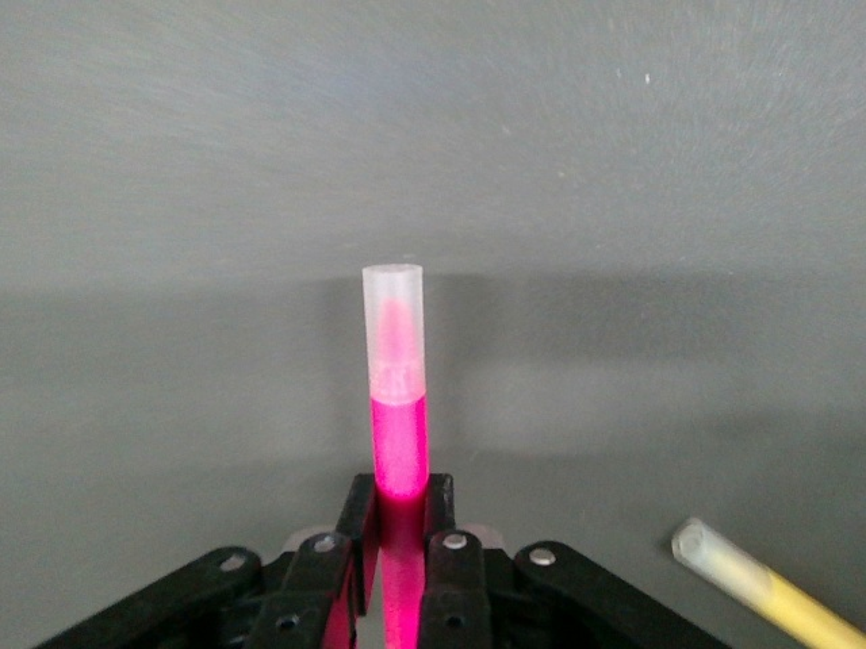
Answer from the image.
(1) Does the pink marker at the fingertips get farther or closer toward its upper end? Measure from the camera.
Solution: Closer
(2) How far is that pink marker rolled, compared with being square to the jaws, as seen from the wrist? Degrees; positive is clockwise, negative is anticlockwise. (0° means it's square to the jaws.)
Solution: 0
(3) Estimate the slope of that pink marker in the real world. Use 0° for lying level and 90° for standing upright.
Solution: 5 degrees
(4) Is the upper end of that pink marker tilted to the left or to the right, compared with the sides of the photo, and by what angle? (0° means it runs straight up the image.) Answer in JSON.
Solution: {"direction": "left", "degrees": 2}
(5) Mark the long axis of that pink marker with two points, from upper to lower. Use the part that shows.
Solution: column 391, row 265 and column 405, row 648
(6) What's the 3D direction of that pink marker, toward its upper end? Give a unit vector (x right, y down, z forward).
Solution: x=-0.02, y=-0.99, z=-0.16
